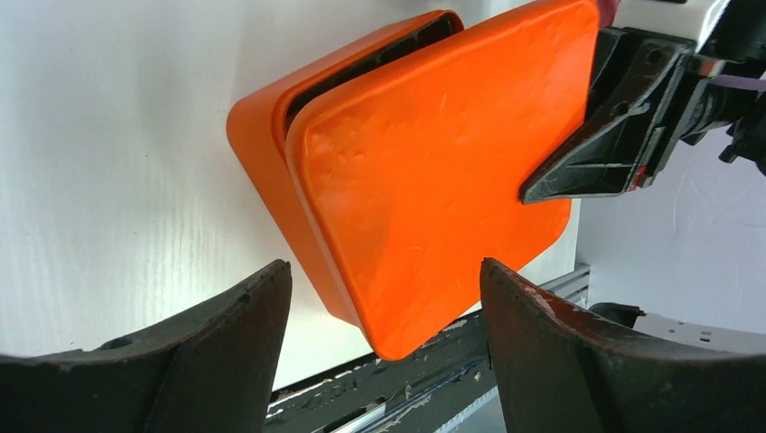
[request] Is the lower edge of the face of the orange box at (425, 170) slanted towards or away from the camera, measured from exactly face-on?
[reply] Away from the camera
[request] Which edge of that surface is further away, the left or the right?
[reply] The right edge
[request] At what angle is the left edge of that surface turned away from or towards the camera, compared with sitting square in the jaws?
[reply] 32° towards the camera
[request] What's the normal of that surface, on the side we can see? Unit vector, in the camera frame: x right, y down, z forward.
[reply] x=0.52, y=0.45, z=-0.72
